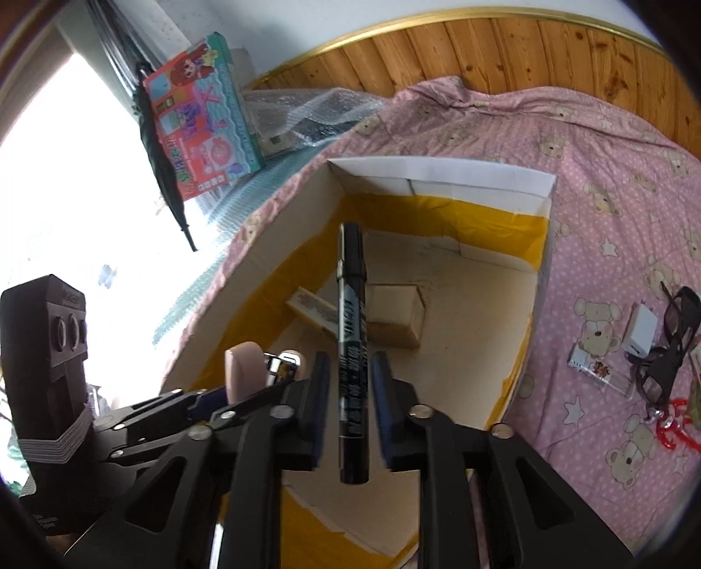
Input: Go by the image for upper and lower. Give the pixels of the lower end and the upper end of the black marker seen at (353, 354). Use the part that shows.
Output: (356, 484) and (349, 223)
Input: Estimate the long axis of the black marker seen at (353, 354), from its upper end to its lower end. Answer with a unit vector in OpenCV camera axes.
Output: x=0.03, y=0.92, z=-0.40
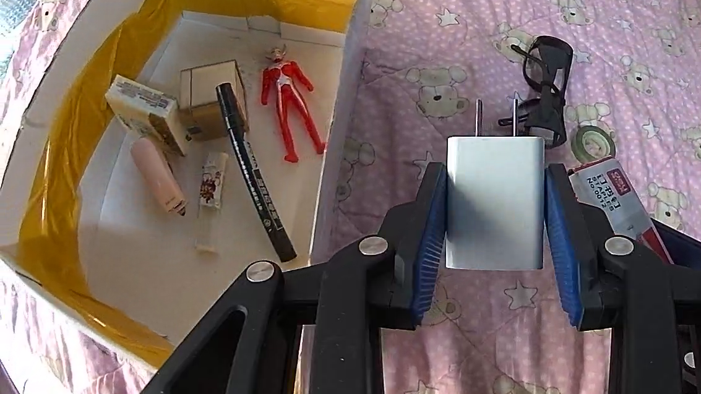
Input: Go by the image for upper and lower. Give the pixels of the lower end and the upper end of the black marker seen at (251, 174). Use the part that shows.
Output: (289, 260) and (222, 83)
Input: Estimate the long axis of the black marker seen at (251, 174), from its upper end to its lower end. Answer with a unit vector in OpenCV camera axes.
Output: x=0.40, y=0.91, z=0.08
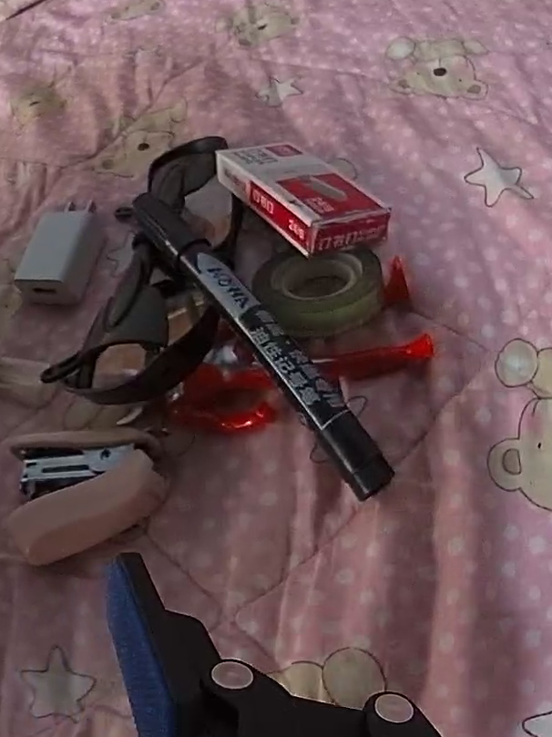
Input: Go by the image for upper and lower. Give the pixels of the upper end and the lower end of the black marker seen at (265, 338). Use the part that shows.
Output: (133, 200) and (382, 488)
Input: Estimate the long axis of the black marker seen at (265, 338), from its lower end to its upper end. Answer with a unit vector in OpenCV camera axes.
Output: x=-0.61, y=-0.72, z=0.34
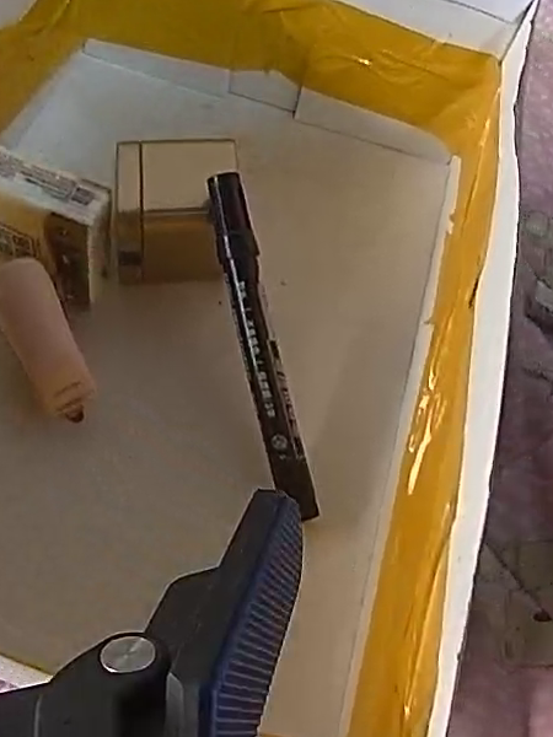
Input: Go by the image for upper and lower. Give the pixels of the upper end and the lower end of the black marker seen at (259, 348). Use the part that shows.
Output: (220, 174) and (304, 521)
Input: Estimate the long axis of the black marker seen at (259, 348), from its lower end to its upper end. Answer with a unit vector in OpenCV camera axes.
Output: x=-0.24, y=-0.97, z=0.04
